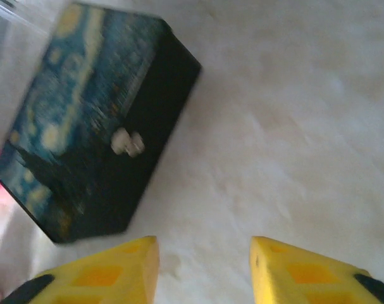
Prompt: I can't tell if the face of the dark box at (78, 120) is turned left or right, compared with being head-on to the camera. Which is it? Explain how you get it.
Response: Normal (right, down, forward): x=-0.47, y=-0.17, z=-0.87
Result: left

